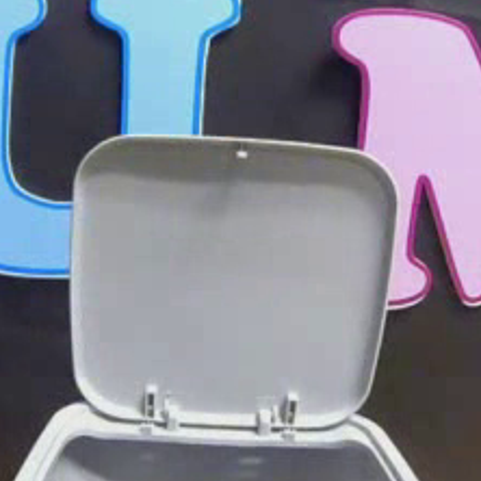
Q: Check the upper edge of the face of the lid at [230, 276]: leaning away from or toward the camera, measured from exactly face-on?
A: Toward.
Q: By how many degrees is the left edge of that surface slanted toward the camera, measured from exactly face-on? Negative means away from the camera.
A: 1
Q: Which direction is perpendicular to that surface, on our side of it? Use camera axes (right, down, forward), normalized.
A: x=0.04, y=0.22, z=-0.97
